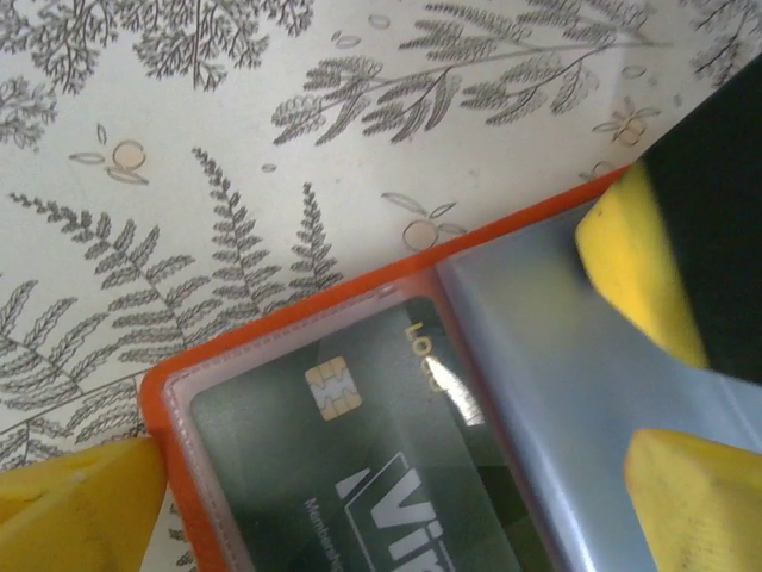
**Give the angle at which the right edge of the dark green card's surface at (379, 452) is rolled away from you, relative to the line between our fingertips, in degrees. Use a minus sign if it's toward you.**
5

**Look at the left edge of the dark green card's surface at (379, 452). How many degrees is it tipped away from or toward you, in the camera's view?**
toward me by 4 degrees

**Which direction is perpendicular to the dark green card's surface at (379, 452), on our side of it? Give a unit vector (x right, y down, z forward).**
x=0.06, y=-0.15, z=-0.99

